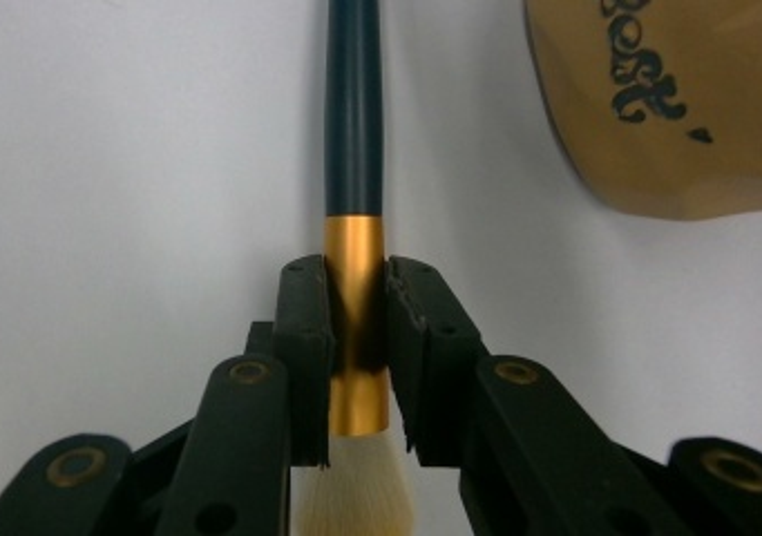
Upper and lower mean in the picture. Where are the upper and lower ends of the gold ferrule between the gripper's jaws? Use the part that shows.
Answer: (x=354, y=216) and (x=362, y=434)
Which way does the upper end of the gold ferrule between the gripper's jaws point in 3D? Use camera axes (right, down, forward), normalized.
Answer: [-0.04, -1.00, -0.04]
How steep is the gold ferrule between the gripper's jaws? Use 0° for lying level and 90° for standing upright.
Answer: 2 degrees
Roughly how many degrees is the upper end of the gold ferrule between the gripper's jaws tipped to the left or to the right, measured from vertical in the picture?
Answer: left by 2 degrees
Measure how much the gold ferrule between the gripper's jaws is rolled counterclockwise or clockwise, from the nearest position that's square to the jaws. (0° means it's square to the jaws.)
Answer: CCW by 3 degrees
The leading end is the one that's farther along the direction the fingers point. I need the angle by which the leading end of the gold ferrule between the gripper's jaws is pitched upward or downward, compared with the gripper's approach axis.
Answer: up by 74 degrees
